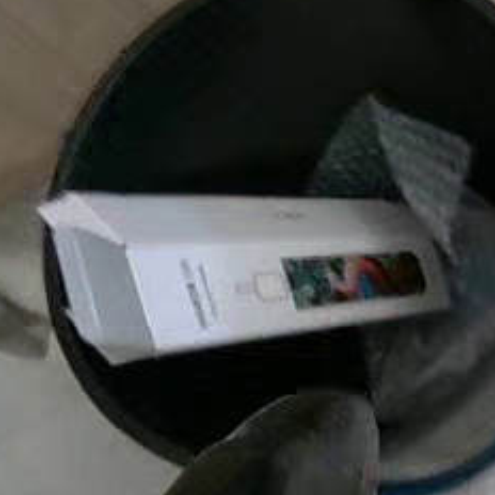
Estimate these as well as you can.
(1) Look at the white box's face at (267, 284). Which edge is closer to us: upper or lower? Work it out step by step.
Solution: Normal (right, down, forward): x=0.55, y=-0.32, z=-0.77
Result: lower
